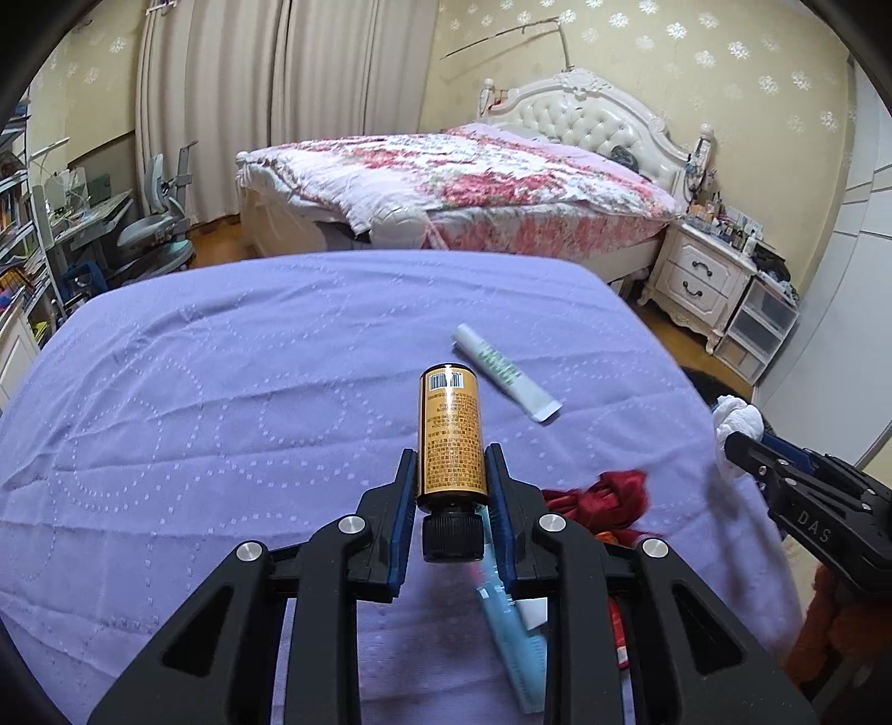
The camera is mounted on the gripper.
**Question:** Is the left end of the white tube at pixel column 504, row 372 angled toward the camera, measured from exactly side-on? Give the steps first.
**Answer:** Ends: left column 455, row 329; right column 551, row 417
Axis, right to left (right, down, forward): (-0.64, -0.63, 0.45)
Result: no

